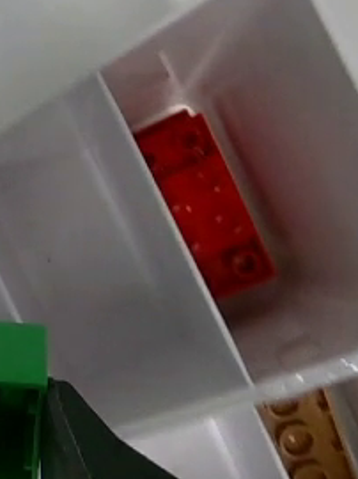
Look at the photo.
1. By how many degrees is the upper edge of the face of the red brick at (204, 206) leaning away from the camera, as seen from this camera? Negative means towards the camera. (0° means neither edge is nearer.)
3
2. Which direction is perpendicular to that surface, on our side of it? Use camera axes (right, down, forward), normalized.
x=-0.04, y=-0.01, z=-1.00
